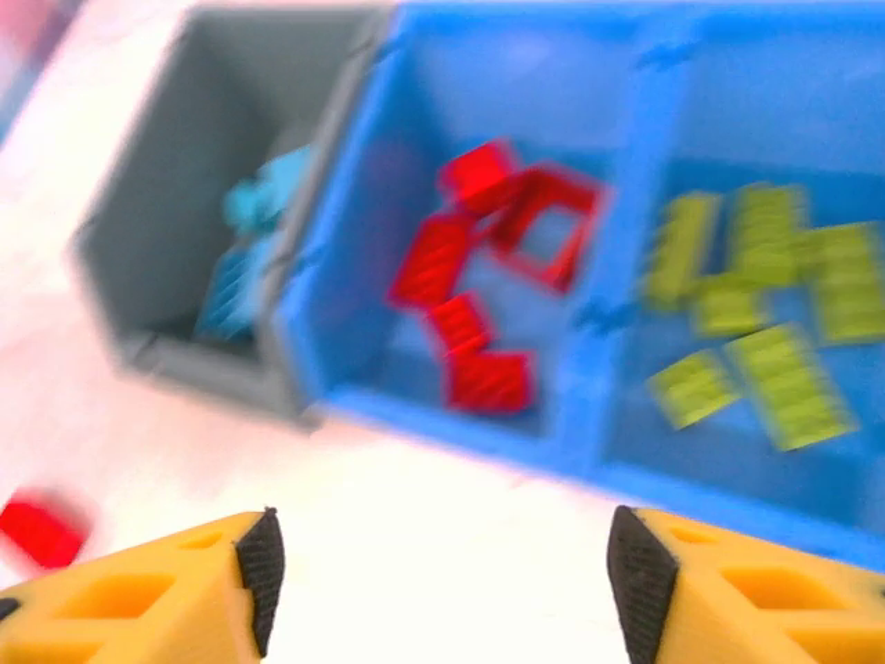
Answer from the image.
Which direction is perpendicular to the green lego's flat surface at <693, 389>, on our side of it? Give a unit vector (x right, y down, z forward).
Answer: (-0.26, -0.24, -0.94)
